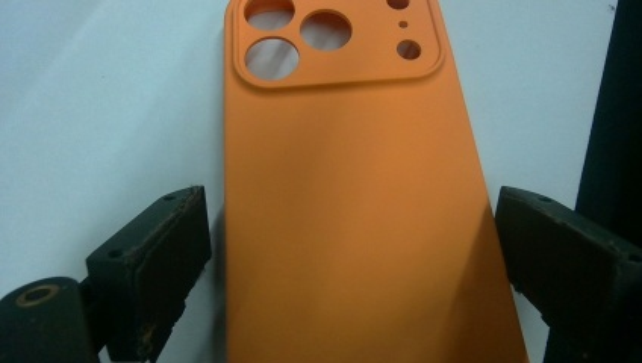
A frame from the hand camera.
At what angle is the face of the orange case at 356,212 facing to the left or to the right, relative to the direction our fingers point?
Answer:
0°
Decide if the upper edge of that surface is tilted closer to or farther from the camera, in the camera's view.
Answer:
Farther
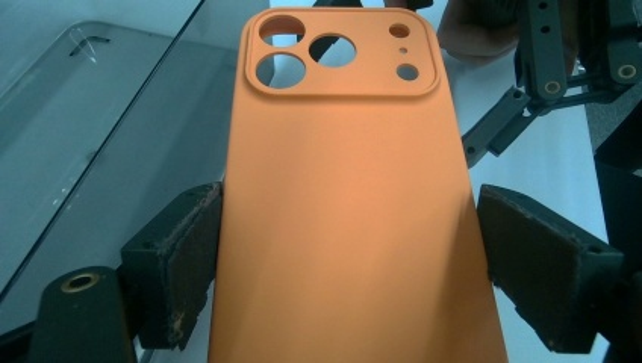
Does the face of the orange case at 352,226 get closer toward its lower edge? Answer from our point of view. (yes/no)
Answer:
Yes
